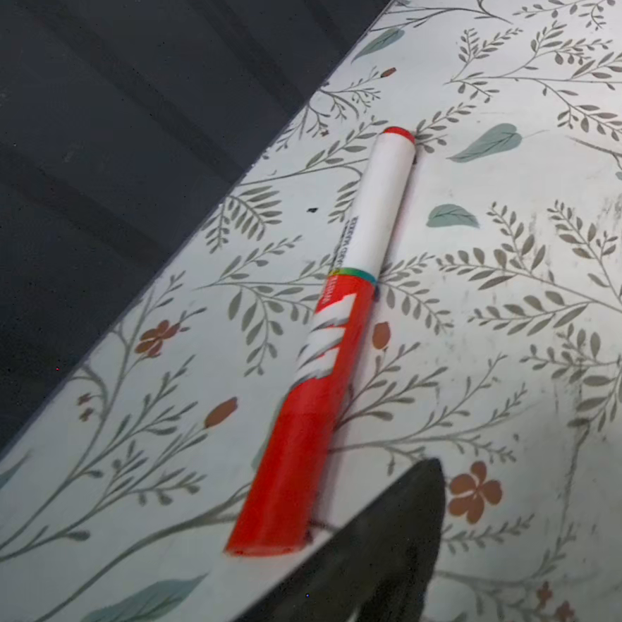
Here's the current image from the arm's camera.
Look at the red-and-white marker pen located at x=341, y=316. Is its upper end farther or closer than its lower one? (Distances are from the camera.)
Farther.
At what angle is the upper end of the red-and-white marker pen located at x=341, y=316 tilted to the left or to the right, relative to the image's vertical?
17° to the right.
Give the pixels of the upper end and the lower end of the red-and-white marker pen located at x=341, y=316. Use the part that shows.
x=400, y=127 and x=266, y=555
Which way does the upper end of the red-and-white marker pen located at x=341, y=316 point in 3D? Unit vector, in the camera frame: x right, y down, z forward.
(0.23, -0.88, 0.43)
